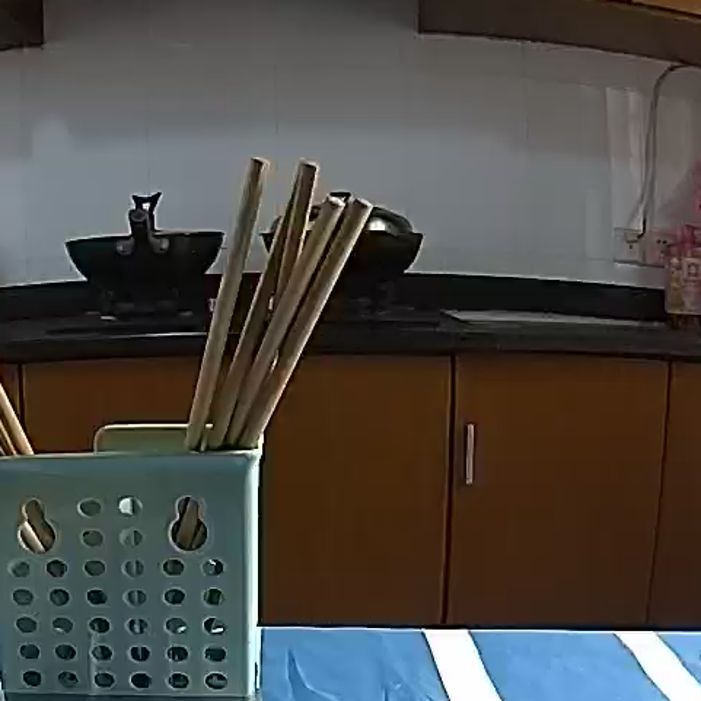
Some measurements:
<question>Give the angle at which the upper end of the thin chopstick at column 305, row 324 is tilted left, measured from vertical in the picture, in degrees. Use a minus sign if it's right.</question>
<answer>-25</answer>
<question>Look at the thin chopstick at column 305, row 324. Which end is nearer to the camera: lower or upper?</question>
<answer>Upper</answer>
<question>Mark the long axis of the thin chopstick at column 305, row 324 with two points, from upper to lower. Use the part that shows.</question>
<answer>column 363, row 200 and column 246, row 448</answer>
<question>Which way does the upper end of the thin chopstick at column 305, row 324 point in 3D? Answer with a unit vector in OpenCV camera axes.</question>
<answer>(0.42, -0.84, -0.33)</answer>
